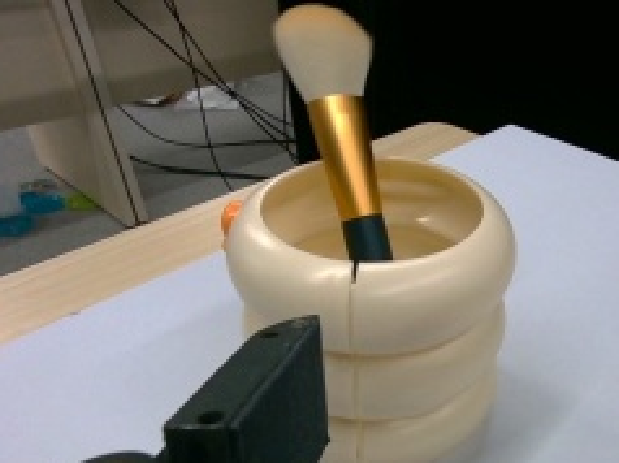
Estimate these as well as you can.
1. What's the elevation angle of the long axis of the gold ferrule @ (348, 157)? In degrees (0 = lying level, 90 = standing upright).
56°.
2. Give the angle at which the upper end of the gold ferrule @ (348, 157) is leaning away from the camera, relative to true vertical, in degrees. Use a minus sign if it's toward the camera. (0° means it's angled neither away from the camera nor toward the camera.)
33
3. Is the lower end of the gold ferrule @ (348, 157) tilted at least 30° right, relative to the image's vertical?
No.
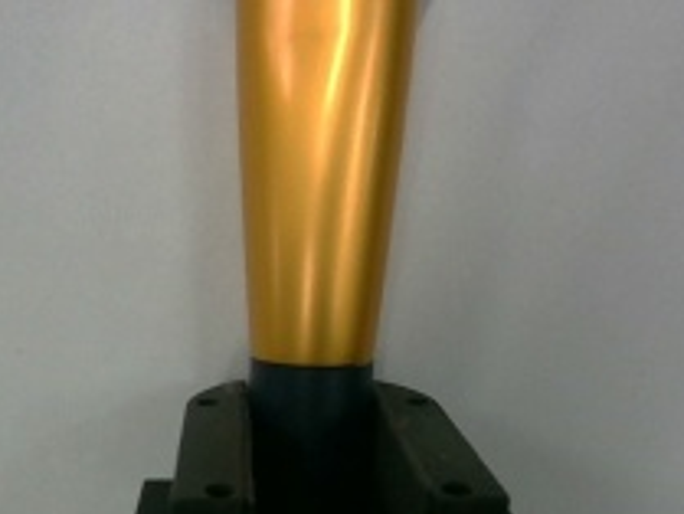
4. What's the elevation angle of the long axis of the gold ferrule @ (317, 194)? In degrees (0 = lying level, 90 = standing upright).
5°.
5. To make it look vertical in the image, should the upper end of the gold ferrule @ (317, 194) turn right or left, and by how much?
Turn it left by 1°.
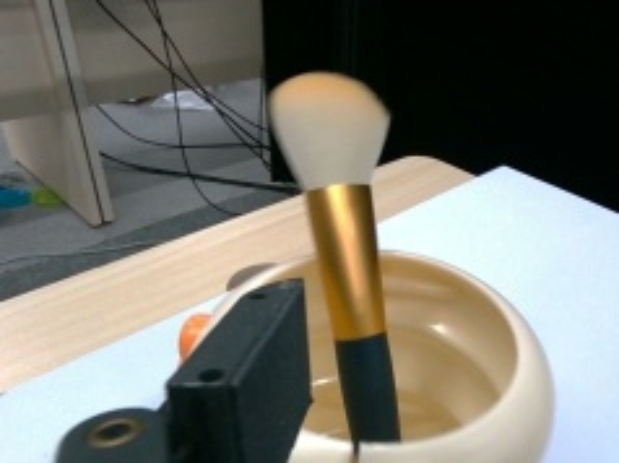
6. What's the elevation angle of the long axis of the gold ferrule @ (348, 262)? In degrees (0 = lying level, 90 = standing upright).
54°.
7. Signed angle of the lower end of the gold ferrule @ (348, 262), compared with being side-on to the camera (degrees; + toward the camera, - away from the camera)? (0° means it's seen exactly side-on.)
0
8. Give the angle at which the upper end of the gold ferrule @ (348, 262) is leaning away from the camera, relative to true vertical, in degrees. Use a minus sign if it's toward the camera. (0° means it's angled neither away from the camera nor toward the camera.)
34
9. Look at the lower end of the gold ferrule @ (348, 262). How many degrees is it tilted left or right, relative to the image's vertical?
Right by 8°.
